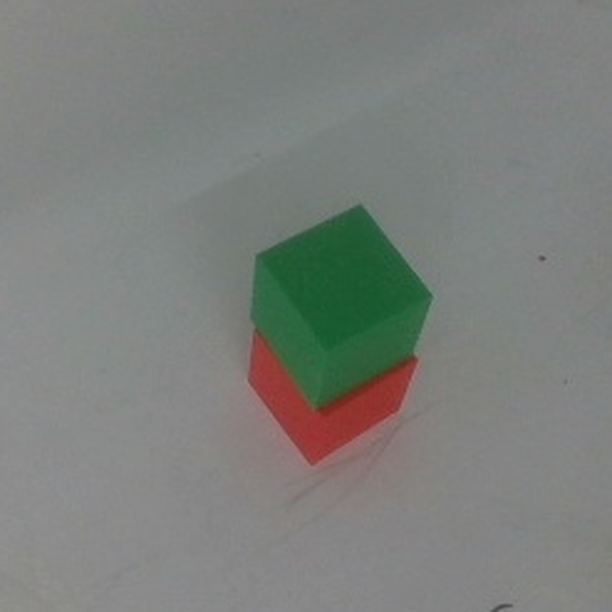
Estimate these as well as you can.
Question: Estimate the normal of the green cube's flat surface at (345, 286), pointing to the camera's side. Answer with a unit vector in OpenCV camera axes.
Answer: [0.09, -0.45, -0.89]

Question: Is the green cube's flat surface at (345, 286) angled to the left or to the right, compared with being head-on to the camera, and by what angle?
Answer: Right by 8 degrees.

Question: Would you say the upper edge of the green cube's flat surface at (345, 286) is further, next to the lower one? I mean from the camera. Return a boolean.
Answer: True

